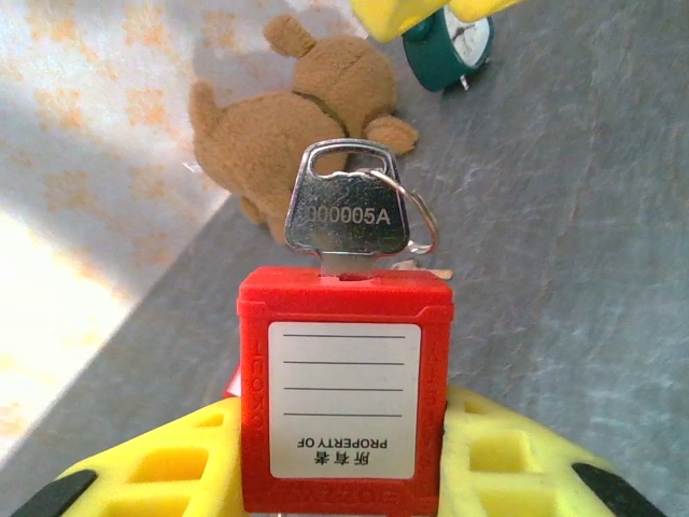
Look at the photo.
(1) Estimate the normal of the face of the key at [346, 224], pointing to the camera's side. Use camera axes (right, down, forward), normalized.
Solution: x=-0.08, y=0.06, z=-1.00
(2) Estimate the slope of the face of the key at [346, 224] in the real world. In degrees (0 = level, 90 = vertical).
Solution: 51°.
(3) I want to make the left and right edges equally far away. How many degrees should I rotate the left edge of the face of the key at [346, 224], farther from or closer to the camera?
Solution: Turn it 4° closer to the camera.
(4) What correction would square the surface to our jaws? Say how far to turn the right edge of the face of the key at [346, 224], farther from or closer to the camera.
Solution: Turn it 4° farther from the camera.
